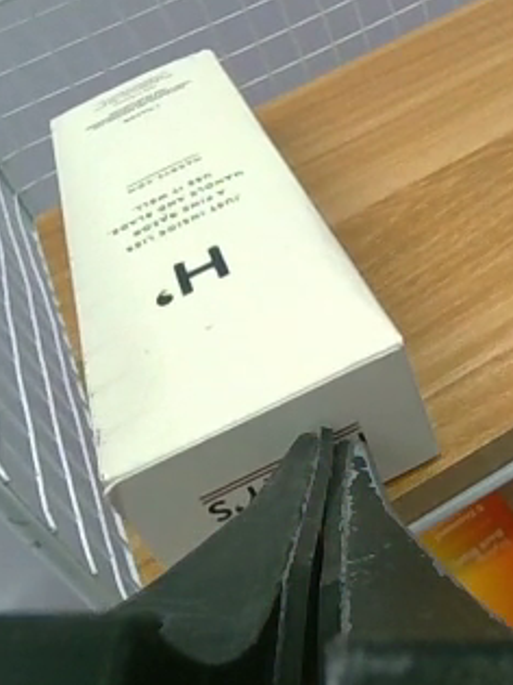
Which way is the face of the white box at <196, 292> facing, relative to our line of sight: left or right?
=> left
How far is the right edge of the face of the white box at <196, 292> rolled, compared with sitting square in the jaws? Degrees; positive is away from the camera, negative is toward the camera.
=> -16
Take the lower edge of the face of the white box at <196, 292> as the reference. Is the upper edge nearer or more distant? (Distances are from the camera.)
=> more distant
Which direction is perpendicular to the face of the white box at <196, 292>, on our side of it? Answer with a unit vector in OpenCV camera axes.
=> x=-0.35, y=-0.71, z=-0.61
